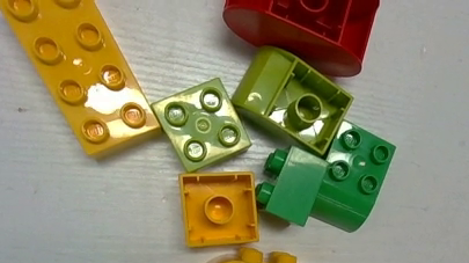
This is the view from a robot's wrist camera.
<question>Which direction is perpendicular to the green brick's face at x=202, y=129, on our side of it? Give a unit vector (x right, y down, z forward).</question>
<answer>x=0.07, y=-0.16, z=-0.99</answer>
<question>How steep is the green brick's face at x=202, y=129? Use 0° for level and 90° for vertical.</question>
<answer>2 degrees</answer>
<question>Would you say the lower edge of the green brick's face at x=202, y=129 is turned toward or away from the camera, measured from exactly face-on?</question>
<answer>toward the camera</answer>
